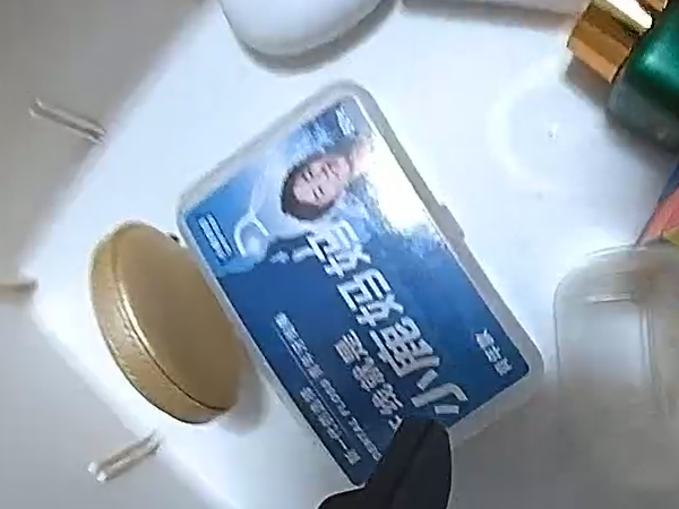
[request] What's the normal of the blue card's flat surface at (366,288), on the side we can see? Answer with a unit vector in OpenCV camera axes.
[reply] [-0.22, -0.03, -0.98]
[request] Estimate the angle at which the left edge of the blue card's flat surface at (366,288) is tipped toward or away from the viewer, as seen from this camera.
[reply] away by 10 deg
